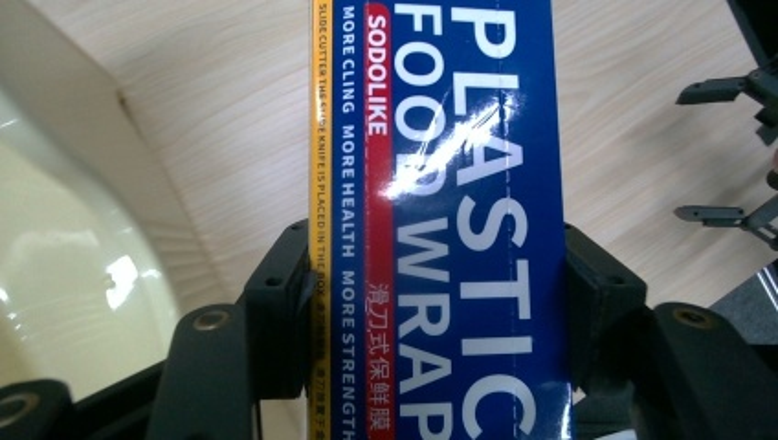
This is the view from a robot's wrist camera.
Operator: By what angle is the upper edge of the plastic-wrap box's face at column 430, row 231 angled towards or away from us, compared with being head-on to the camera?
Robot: 5 degrees away
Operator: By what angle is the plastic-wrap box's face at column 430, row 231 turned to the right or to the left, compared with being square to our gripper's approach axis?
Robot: 1 degree right
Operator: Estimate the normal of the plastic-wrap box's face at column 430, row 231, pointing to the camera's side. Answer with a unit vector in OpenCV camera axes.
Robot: x=0.01, y=-0.12, z=-0.99
